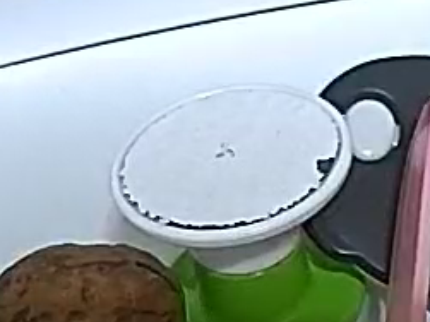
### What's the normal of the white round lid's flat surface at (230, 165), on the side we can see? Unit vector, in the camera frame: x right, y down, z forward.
[-0.16, -0.75, -0.64]

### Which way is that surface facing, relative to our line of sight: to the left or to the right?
Left

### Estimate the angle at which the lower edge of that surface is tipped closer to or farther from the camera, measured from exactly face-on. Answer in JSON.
{"direction": "closer", "degrees": 50}

